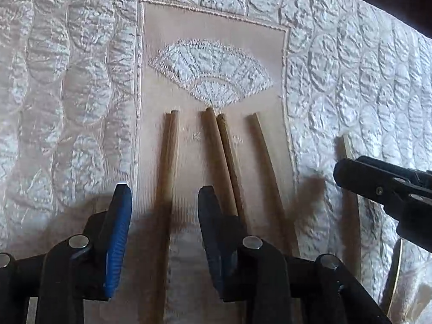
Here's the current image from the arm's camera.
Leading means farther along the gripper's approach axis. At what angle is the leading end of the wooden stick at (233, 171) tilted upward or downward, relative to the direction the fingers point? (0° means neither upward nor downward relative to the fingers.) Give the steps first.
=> Ends: upper (220, 114); lower (244, 228)
Axis, lower to upper (right, down, forward): (-0.20, -0.96, 0.19)
Fingers: (-0.20, -0.37, 0.91)
Result: up by 55°
